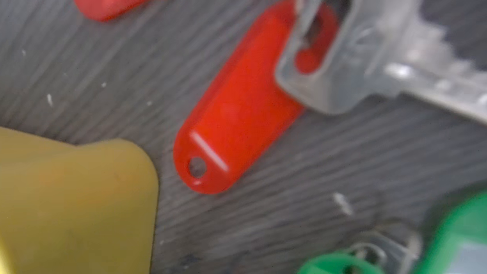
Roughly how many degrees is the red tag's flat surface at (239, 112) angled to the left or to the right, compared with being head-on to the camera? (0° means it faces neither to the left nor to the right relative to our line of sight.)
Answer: 12° left
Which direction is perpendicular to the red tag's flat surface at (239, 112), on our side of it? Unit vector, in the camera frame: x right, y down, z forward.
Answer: [-0.19, 0.08, -0.98]
